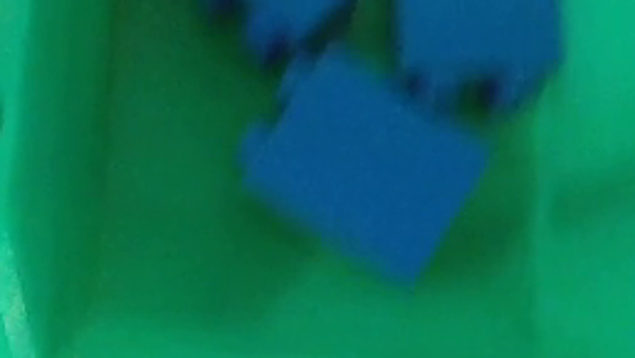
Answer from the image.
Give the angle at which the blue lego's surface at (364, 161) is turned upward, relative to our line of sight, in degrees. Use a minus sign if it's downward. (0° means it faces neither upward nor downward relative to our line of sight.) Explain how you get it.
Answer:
Normal (right, down, forward): x=0.06, y=-0.11, z=-0.99
Result: 8
